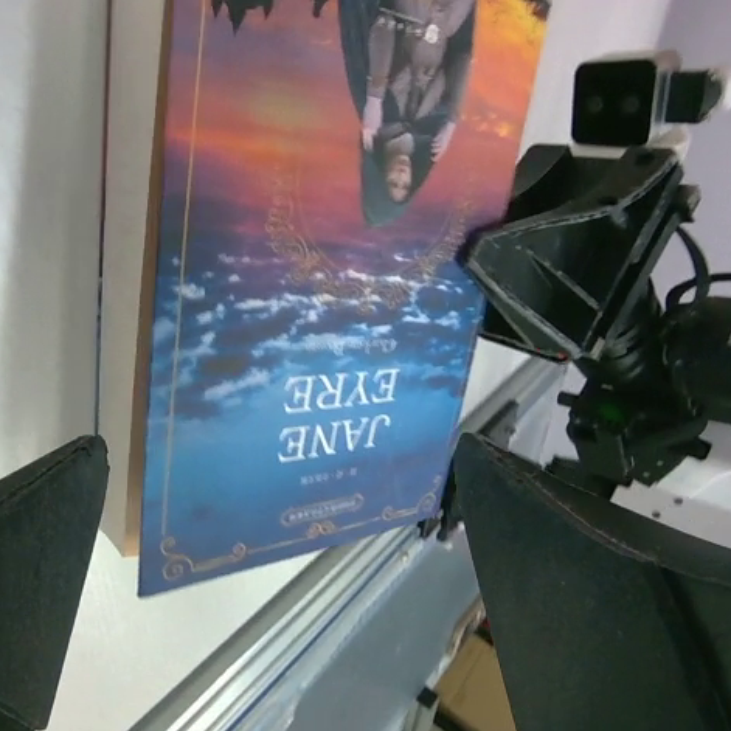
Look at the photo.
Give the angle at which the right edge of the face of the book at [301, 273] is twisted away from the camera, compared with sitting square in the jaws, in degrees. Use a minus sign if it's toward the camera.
33
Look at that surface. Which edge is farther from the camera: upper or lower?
The lower edge
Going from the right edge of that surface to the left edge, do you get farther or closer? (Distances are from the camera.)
Closer
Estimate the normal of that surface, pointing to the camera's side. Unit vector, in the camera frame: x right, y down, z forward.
x=0.64, y=0.32, z=-0.70
